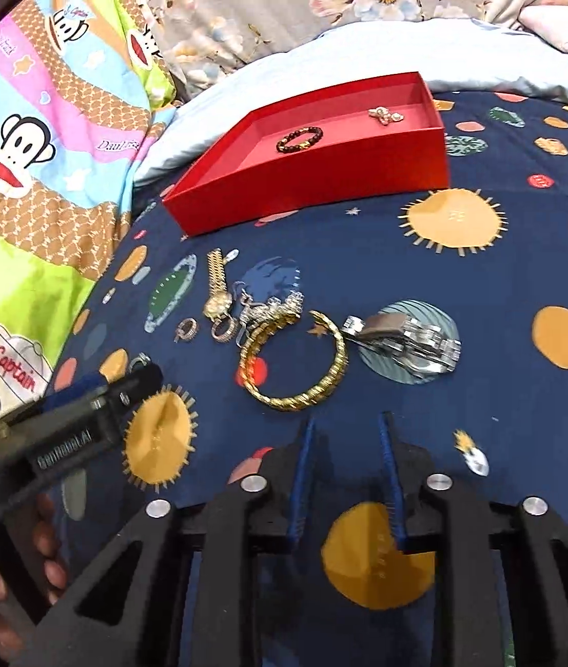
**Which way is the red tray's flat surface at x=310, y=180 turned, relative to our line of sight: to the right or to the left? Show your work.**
Normal (right, down, forward): (-0.20, 0.86, -0.47)
Result: to the left

